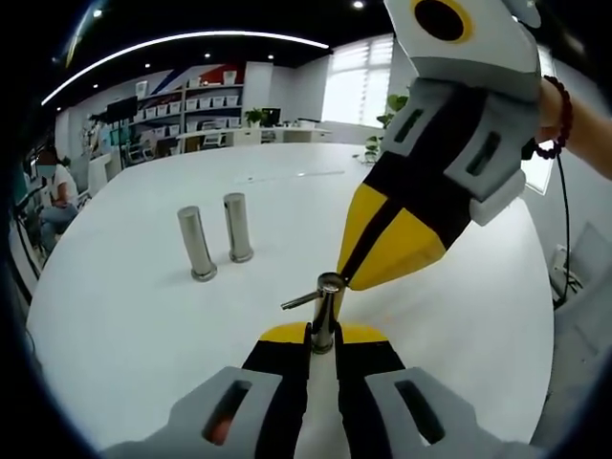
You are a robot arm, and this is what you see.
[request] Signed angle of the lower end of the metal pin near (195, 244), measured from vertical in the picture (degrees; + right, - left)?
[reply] 16
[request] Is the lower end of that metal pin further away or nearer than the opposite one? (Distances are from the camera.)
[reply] further away
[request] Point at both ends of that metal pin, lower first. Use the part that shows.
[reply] (206, 280) and (186, 206)
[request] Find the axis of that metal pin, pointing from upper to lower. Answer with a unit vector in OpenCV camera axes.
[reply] [-0.05, 0.86, 0.50]
